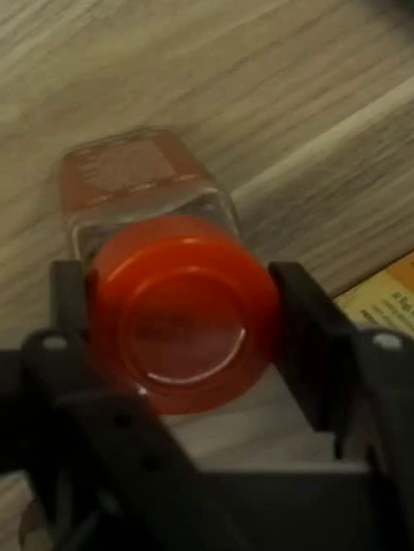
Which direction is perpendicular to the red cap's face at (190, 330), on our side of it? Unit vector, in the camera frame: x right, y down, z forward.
(0.23, 0.33, -0.92)
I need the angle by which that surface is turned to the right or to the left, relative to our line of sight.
right by 13°
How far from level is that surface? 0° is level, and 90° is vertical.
4°
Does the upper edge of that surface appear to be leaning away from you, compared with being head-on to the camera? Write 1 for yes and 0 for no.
0
